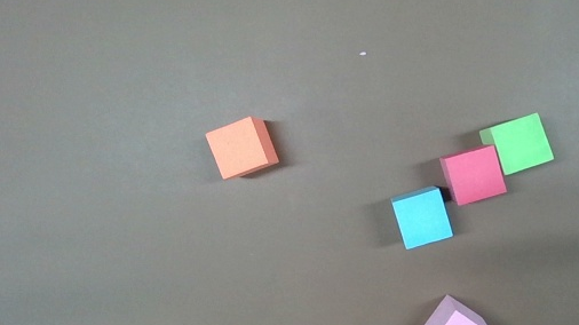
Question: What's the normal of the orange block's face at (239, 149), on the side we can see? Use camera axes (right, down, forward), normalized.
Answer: x=-0.20, y=0.02, z=-0.98

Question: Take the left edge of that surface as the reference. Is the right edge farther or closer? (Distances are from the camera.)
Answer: Closer

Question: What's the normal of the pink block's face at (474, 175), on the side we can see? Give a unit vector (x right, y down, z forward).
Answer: x=-0.20, y=0.02, z=-0.98

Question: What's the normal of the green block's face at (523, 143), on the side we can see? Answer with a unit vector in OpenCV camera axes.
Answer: x=-0.21, y=0.02, z=-0.98

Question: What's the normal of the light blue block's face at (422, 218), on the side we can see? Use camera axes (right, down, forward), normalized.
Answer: x=-0.19, y=0.04, z=-0.98

